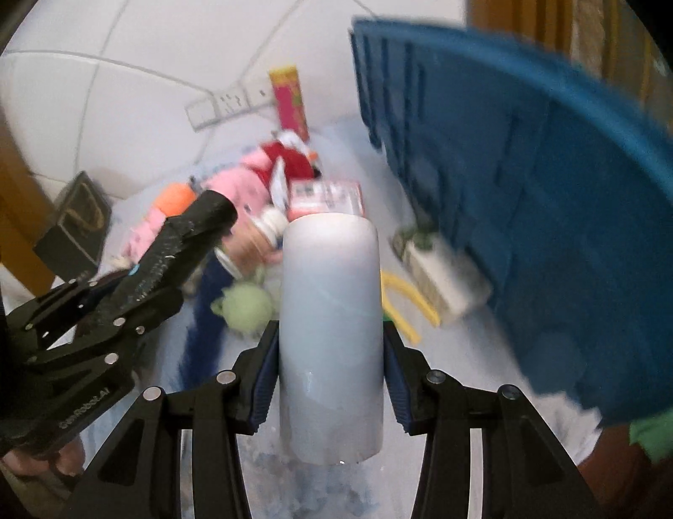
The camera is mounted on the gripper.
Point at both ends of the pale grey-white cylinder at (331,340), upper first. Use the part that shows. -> (325,213) and (338,464)
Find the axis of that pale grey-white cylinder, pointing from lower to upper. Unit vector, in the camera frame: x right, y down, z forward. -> x=-0.06, y=-0.95, z=0.30
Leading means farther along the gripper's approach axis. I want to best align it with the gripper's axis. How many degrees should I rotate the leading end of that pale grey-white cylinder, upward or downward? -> turn it downward by 58°
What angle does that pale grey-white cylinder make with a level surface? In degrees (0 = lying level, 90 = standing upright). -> 19°
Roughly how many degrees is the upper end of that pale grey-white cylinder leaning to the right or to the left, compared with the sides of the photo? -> to the left by 3°
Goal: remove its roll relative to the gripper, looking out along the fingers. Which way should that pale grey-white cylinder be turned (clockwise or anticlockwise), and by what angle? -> turn it clockwise by 3°
